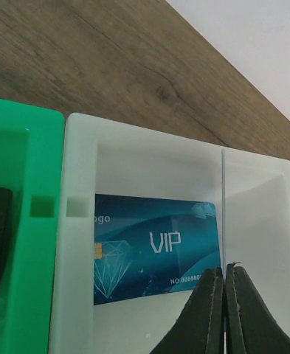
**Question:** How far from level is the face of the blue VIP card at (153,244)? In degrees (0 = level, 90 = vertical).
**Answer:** 2°

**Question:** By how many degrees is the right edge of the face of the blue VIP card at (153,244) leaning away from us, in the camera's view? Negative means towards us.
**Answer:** 22

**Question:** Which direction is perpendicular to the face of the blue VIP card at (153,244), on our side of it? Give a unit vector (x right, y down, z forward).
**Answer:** x=0.35, y=-0.29, z=-0.89

